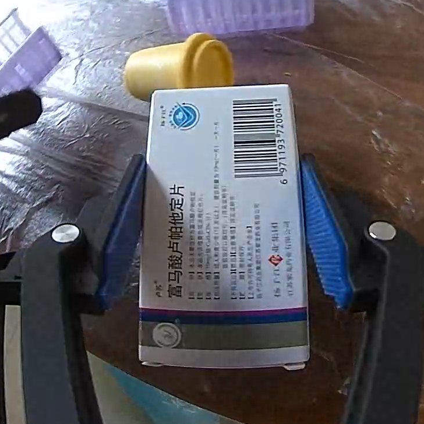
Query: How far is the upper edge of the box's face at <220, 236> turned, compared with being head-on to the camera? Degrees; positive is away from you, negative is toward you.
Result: 8
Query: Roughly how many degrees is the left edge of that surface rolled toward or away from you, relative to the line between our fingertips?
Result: 4 degrees away
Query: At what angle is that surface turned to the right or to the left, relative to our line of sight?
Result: 5 degrees left
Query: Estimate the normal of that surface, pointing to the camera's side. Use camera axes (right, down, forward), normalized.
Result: (-0.11, -0.21, -0.97)
